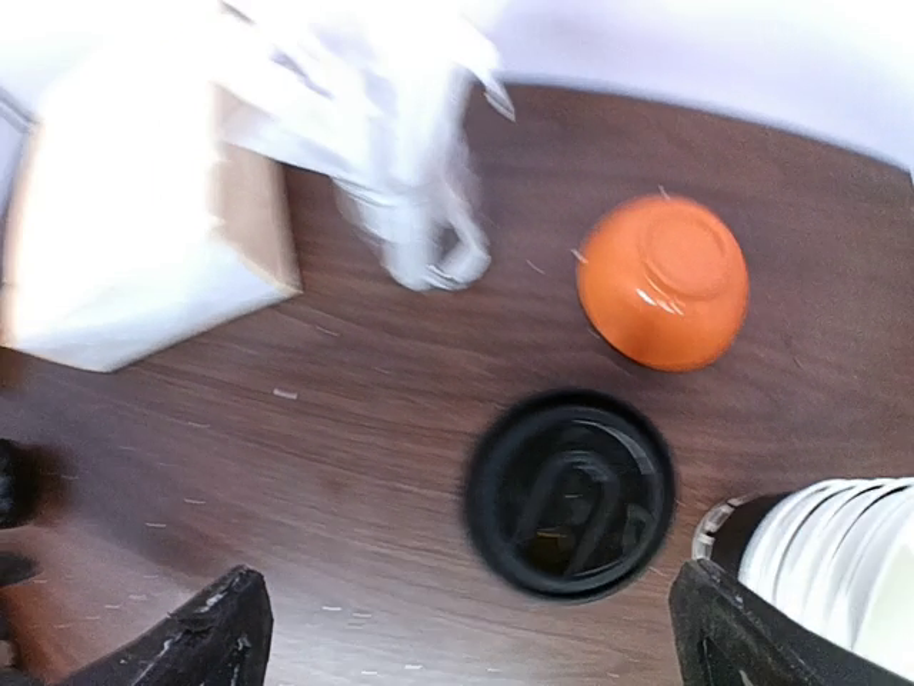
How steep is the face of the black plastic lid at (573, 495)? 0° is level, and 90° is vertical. 1 degree.
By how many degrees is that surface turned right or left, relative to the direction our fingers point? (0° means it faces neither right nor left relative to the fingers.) 9 degrees left.
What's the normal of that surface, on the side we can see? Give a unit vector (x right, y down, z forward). (-0.15, -0.26, -0.96)
